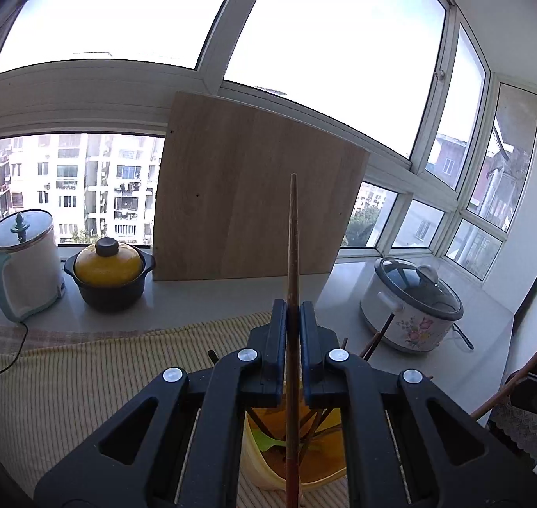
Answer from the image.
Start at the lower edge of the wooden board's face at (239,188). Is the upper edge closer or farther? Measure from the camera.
Closer.
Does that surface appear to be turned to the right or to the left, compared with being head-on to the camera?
Right.
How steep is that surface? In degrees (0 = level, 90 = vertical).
86 degrees.
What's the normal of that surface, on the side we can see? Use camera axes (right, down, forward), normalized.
(0.44, 0.45, -0.77)
